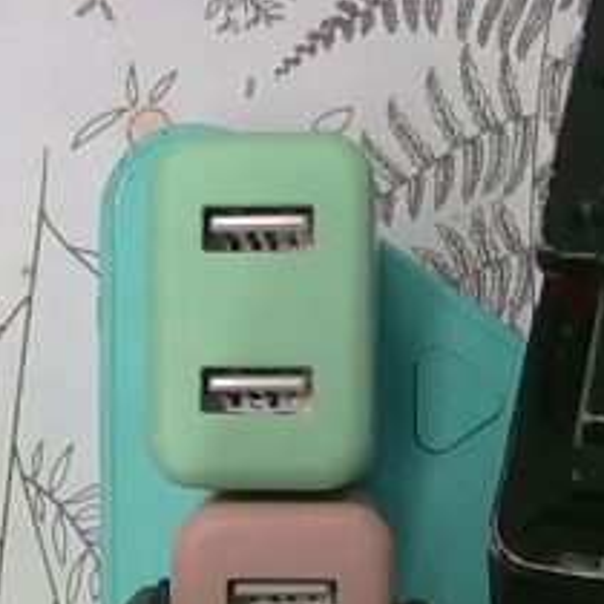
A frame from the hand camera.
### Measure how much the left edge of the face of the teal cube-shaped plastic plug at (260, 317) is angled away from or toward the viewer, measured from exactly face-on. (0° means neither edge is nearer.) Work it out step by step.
Normal (right, down, forward): (-0.04, -0.10, -0.99)
Result: 4° away from the viewer

